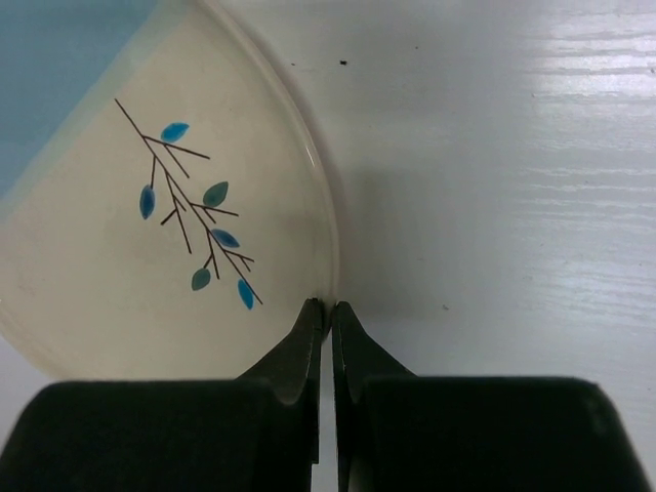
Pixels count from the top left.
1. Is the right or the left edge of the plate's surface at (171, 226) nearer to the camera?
the right edge
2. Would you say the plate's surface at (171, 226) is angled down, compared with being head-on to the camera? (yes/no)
yes
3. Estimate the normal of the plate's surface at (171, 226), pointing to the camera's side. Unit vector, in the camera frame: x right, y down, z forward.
(-0.31, 0.33, -0.89)
